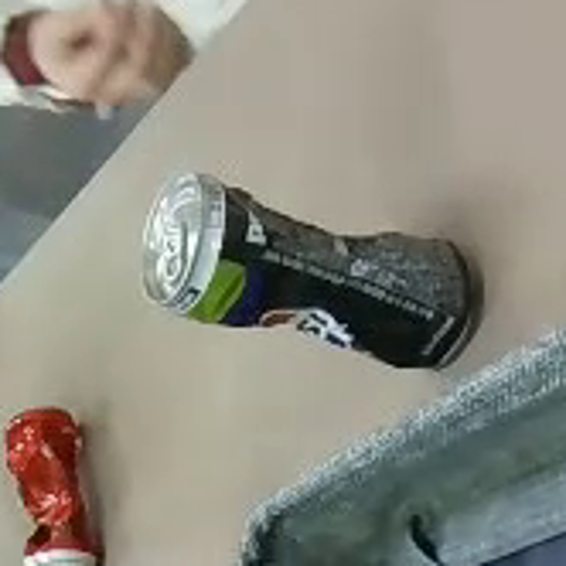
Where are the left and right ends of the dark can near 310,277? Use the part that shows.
143,241 and 477,318
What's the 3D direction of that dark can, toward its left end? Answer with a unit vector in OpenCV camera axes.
[-0.89, -0.19, -0.42]
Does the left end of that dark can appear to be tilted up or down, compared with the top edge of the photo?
up
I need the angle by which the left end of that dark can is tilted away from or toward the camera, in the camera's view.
toward by 27°
